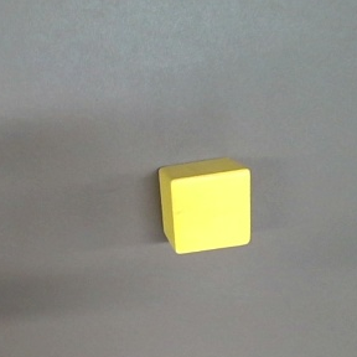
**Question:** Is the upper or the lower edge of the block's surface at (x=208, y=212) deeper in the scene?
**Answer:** The lower edge.

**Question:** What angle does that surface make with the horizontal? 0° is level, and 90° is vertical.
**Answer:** 3°.

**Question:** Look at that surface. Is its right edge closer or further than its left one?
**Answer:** Further.

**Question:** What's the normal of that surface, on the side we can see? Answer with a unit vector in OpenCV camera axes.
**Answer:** [0.18, 0.13, -0.97]

